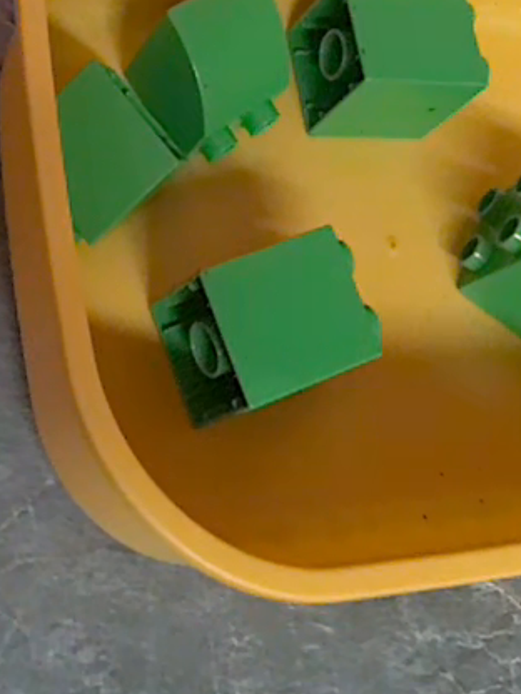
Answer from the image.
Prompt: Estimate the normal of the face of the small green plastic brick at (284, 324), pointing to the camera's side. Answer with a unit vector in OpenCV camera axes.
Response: [0.45, -0.18, -0.88]

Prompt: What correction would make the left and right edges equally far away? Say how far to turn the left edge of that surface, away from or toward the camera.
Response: Turn it away from the camera by 28°

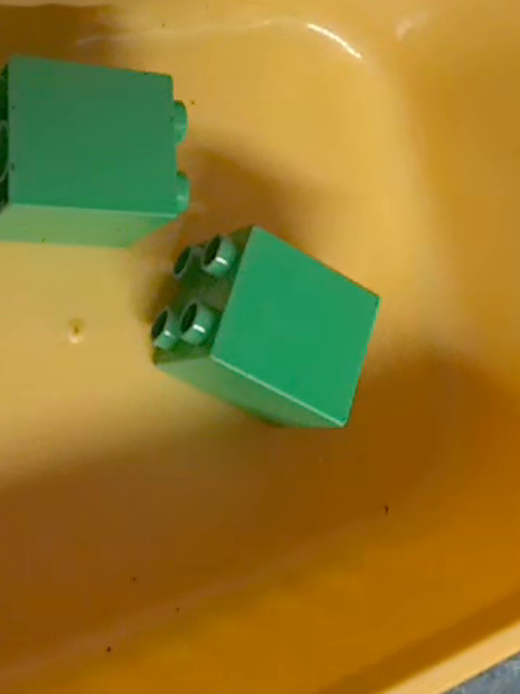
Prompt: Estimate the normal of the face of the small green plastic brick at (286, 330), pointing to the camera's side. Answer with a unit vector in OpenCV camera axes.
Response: [0.49, -0.08, -0.87]

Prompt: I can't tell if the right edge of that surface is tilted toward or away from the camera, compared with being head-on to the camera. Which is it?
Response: Away from the camera

